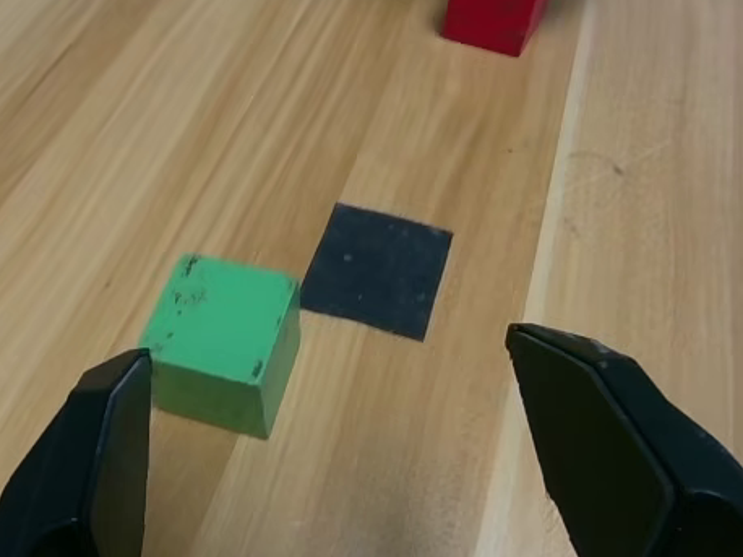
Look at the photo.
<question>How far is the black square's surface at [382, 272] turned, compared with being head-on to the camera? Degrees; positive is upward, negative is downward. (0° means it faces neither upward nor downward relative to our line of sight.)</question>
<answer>37</answer>
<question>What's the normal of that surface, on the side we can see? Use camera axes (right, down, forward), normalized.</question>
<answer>[0.12, -0.59, -0.80]</answer>
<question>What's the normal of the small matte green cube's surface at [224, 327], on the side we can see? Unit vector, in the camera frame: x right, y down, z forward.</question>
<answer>[0.10, -0.58, -0.81]</answer>
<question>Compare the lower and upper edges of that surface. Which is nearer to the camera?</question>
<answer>Lower</answer>
